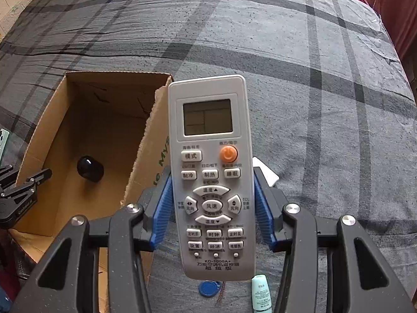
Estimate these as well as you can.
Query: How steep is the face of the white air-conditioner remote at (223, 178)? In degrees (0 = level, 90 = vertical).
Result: 19°
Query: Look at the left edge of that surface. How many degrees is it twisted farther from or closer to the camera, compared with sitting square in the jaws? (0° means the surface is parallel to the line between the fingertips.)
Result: farther by 5°
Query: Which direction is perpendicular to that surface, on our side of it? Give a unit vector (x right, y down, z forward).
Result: x=-0.12, y=0.01, z=-0.99
